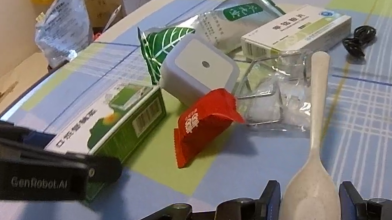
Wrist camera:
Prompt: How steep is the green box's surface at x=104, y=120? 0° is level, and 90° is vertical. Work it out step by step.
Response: Normal (right, down, forward): [-0.18, -0.79, -0.58]
Up: [-0.25, -0.75, -0.61]
Result: 5°

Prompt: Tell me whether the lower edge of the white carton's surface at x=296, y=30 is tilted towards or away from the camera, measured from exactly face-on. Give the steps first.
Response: Normal (right, down, forward): [-0.26, -0.75, -0.61]
Result: towards

